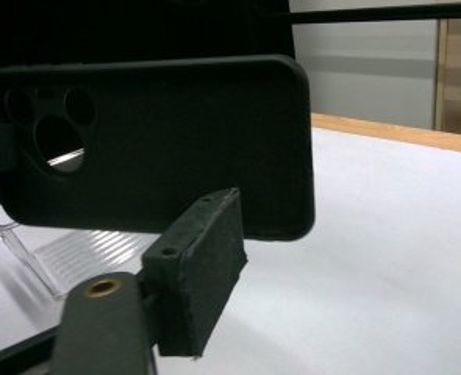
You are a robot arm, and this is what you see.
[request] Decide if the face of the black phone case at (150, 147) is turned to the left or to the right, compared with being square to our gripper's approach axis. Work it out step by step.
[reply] Normal (right, down, forward): x=-0.50, y=0.19, z=-0.85
Fingers: x=0.26, y=-0.31, z=0.91
Result: left
